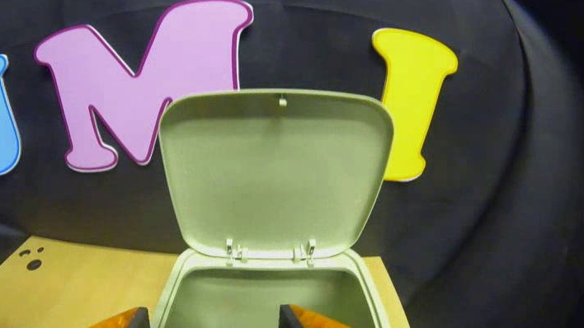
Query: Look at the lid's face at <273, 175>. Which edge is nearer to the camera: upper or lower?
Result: the upper edge
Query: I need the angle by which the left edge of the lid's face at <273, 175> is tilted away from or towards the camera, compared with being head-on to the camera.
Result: 1 degree towards the camera
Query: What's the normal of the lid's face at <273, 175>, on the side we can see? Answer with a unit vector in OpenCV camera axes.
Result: x=0.08, y=0.47, z=-0.88
